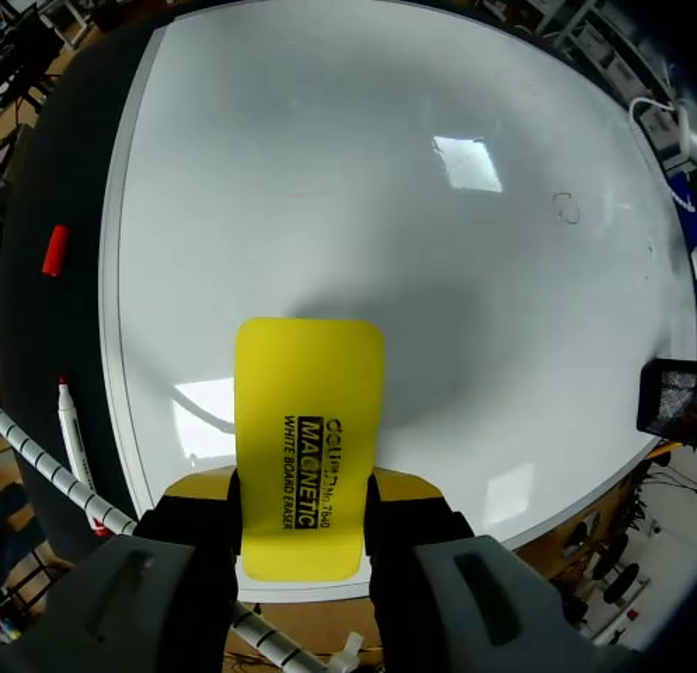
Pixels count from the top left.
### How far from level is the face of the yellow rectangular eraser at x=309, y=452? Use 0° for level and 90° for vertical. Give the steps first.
Normal (right, down, forward): (0.18, -0.01, -0.98)
Up: (0.13, -0.02, -0.99)
Result: 3 deg

